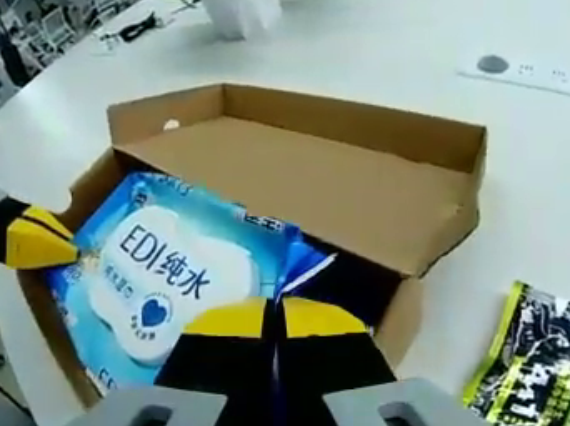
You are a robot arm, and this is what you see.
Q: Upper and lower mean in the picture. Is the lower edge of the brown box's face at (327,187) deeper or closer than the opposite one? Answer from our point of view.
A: Closer.
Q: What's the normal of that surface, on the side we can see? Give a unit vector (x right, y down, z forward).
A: [0.02, -0.87, -0.49]
